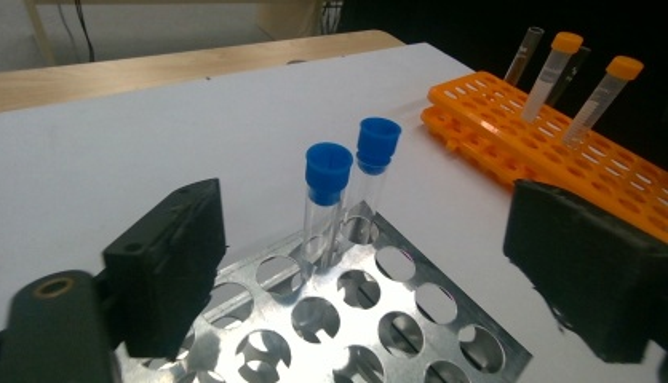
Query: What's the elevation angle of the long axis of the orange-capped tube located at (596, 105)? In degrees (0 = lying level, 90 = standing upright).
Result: 84°
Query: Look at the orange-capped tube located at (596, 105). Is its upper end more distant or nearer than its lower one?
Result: Nearer
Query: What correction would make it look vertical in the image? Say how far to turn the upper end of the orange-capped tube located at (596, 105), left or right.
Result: Turn it left by 37°
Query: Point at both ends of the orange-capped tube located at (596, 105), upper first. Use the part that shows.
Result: (631, 58) and (566, 146)
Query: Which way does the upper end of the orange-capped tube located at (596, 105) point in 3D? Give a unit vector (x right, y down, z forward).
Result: [0.11, -0.70, -0.70]
